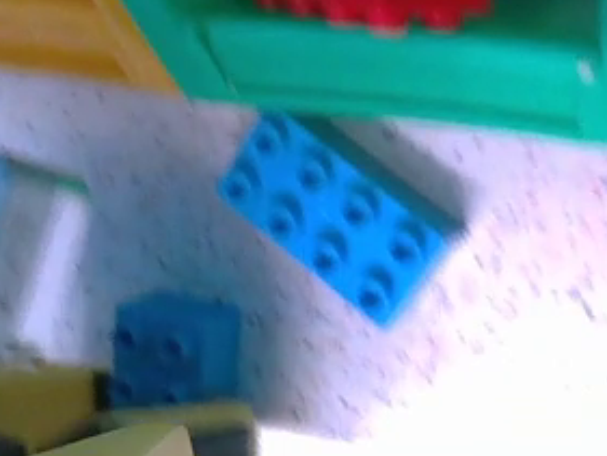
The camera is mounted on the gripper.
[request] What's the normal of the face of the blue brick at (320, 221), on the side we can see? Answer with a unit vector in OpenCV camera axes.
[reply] [-0.44, 0.11, -0.89]
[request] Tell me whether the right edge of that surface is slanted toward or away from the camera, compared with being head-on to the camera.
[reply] toward
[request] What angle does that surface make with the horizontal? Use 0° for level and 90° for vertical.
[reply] 4°
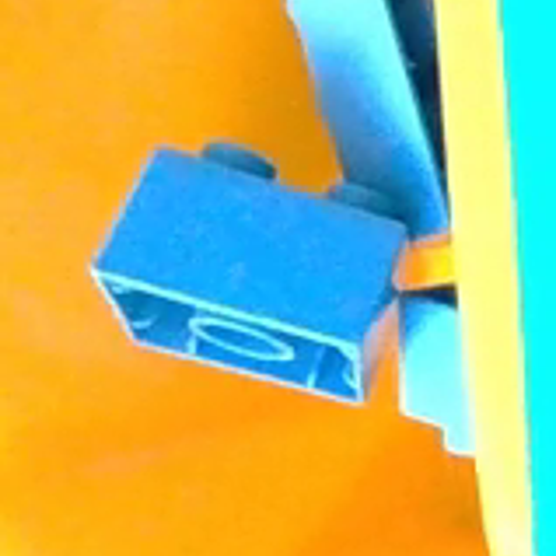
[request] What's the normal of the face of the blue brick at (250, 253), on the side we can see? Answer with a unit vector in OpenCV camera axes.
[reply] [-0.10, -0.31, -0.95]
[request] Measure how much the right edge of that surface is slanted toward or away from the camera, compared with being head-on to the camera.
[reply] 7° toward
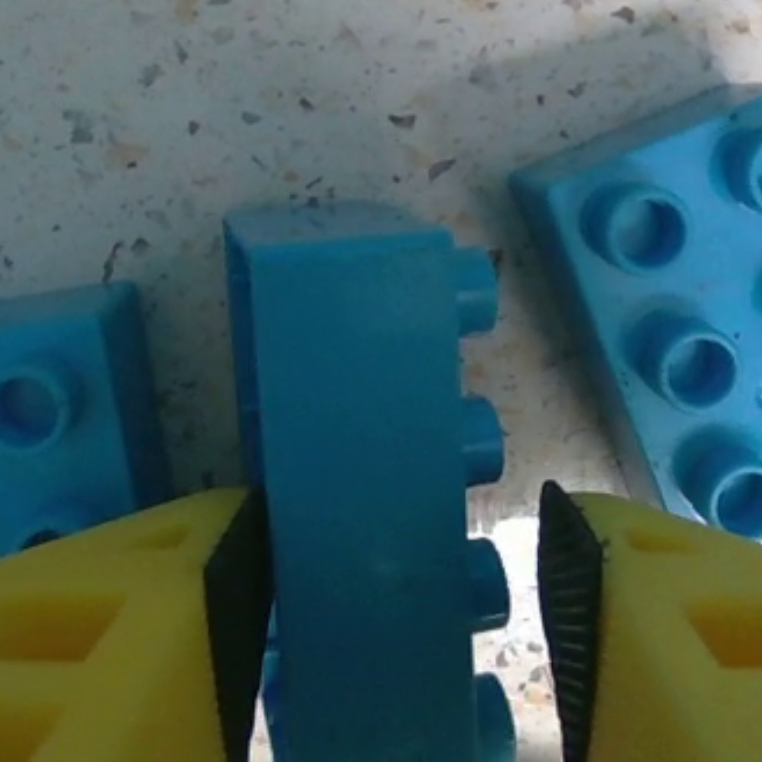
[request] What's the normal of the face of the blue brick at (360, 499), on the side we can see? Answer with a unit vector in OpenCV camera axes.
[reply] [0.12, 0.28, -0.95]
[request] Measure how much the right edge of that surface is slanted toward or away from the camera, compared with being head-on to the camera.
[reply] 6° away
